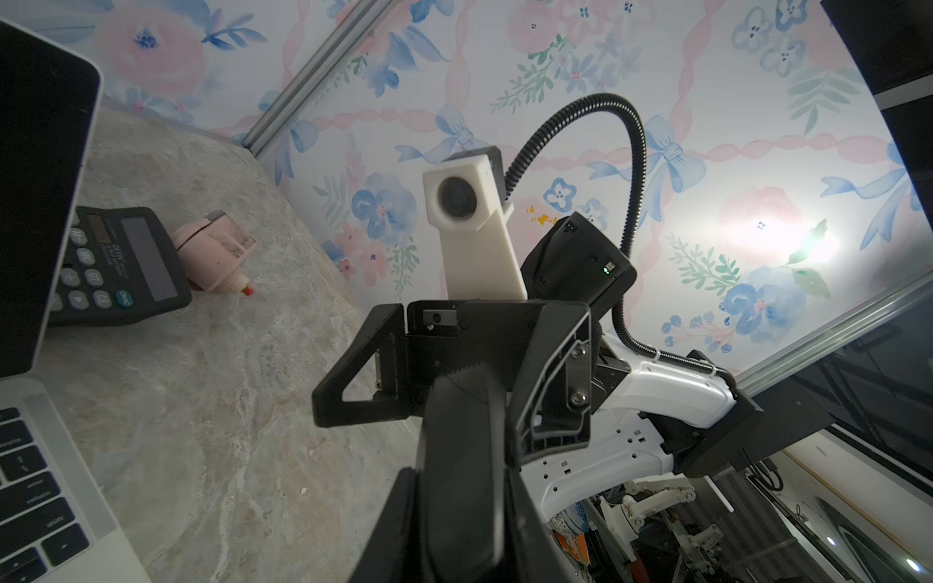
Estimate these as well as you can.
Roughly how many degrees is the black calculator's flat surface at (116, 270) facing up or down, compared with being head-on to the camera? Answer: Up by 38 degrees
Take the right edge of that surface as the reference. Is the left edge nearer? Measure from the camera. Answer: Yes
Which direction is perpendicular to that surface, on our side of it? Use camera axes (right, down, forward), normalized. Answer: [0.71, -0.58, -0.40]
